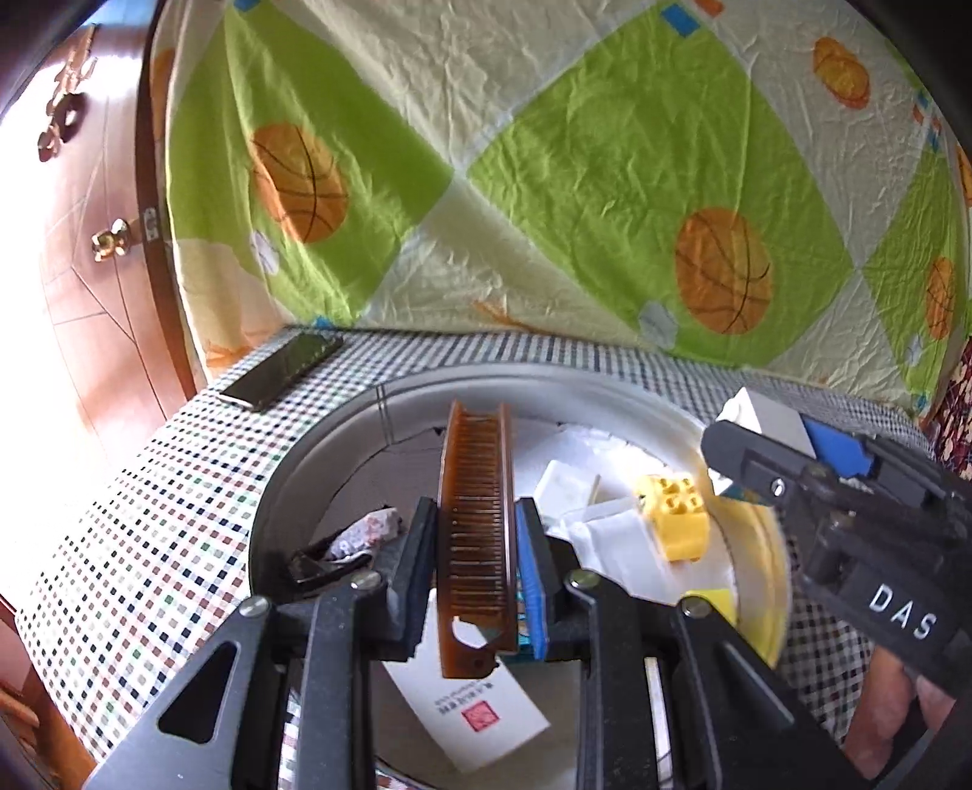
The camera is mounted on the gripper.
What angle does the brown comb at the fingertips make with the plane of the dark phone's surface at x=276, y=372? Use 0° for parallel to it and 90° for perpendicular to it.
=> 14°.
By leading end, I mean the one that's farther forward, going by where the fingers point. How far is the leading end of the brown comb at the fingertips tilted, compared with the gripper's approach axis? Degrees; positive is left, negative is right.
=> -1
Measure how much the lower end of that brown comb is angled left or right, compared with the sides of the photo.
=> 0°.
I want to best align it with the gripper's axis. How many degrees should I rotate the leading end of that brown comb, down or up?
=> Turn it down by 36°.
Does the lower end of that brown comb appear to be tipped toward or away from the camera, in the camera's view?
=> Toward.
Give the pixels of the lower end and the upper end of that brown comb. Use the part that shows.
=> x=475, y=679 and x=477, y=401
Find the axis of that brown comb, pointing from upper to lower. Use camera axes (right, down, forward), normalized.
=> x=0.01, y=0.74, z=-0.67
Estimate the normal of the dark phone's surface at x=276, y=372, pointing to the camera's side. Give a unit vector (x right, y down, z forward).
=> x=0.04, y=-0.83, z=-0.56
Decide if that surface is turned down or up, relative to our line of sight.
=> Up.
